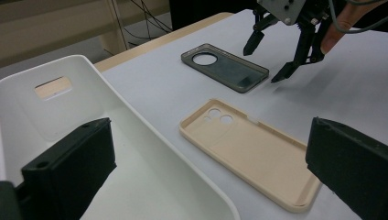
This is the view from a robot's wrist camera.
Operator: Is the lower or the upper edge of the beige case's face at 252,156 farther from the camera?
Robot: Upper
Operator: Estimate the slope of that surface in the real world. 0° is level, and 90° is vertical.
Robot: 0°
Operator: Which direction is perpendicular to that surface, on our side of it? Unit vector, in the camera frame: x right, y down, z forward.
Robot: [-0.07, -0.75, -0.66]
